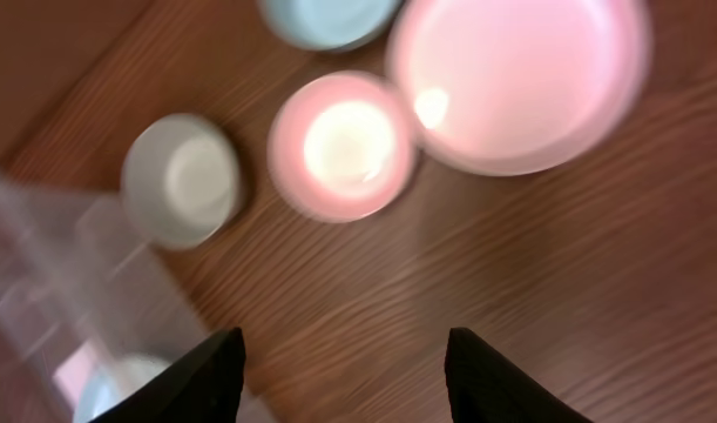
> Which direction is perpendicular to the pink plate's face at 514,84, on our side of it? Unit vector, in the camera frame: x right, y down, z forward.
[-0.19, 0.07, -0.98]
